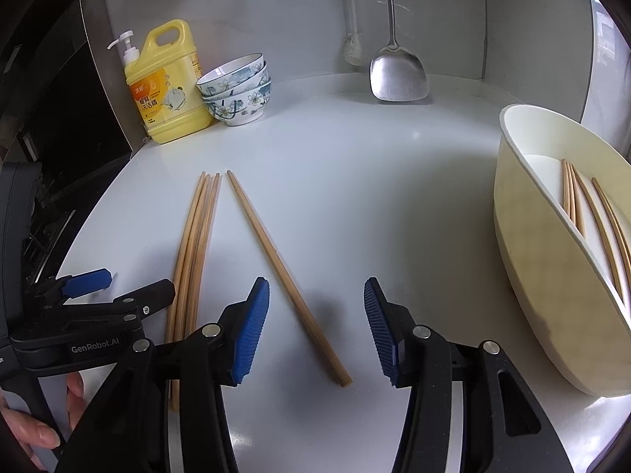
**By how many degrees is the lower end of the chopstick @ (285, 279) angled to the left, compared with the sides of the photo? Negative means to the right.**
-29

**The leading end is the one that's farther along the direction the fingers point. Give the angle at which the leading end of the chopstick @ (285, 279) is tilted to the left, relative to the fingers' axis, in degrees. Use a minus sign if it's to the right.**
32

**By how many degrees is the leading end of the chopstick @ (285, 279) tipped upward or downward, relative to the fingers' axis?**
Up by 30 degrees.

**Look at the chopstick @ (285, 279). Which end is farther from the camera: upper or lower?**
Upper.

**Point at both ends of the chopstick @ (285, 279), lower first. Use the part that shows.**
(348, 385) and (229, 169)

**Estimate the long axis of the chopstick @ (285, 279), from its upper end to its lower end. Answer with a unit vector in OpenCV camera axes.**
(0.48, 0.64, -0.60)

